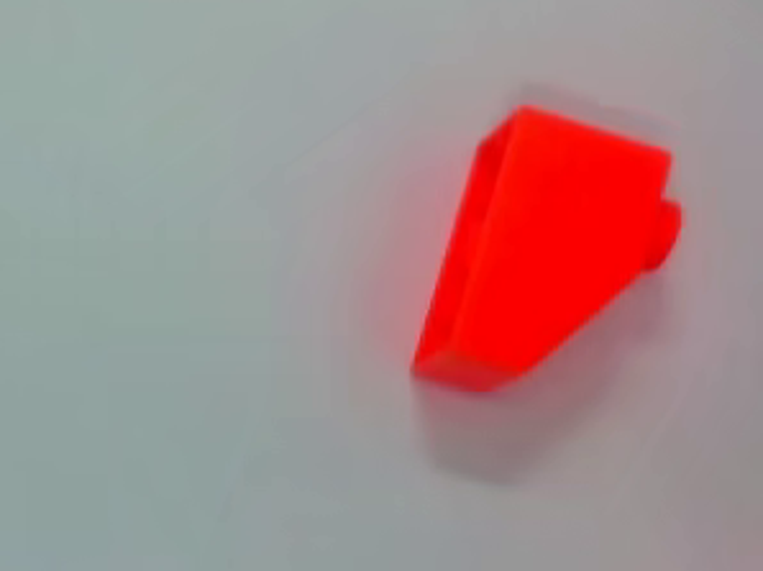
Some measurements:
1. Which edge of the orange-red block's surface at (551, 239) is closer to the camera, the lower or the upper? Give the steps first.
Normal (right, down, forward): [0.24, -0.19, -0.95]
Result: the lower edge
